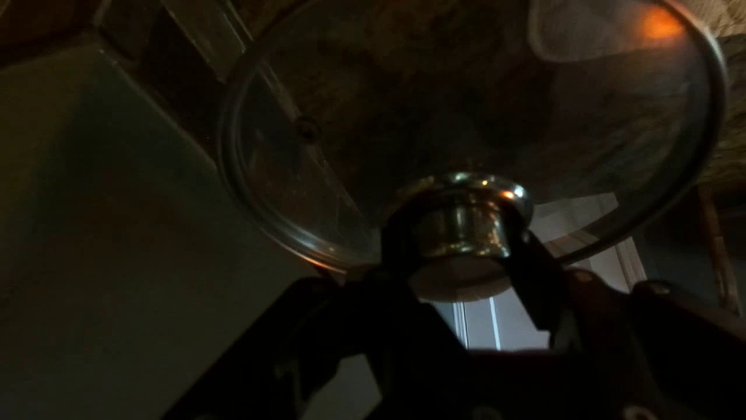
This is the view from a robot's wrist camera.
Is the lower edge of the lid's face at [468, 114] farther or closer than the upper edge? farther
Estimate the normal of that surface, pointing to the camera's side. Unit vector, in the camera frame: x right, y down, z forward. [-0.03, 0.77, -0.63]
